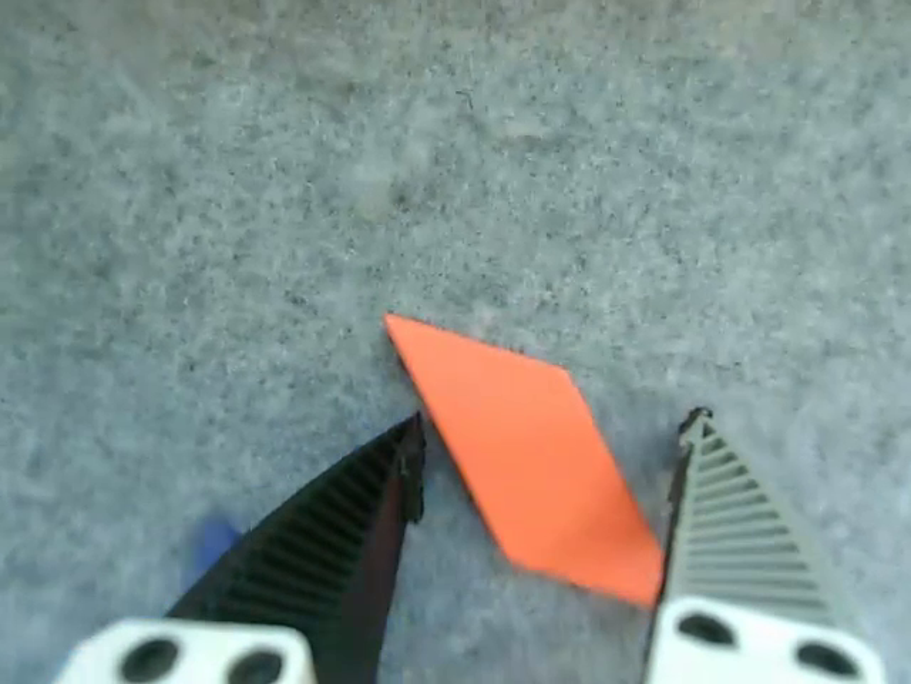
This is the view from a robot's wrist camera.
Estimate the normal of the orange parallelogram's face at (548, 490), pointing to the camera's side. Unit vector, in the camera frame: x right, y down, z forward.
x=0.06, y=-0.11, z=-0.99
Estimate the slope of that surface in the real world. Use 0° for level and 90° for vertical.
1 deg
